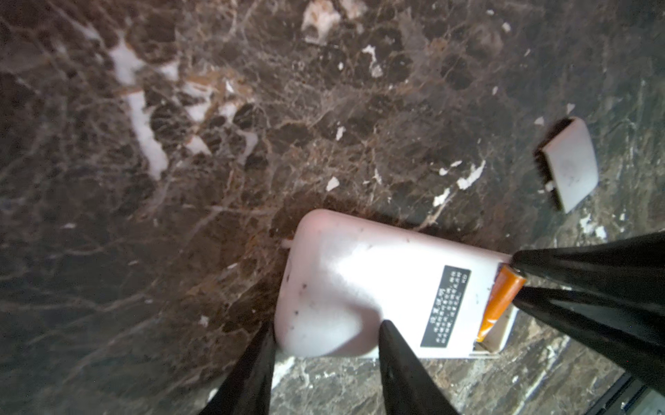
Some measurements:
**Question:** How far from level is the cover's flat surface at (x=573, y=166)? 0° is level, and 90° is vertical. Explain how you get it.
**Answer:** Normal (right, down, forward): [0.29, 0.20, -0.94]
Up: [0.35, 0.17, -0.92]
Result: 4 degrees

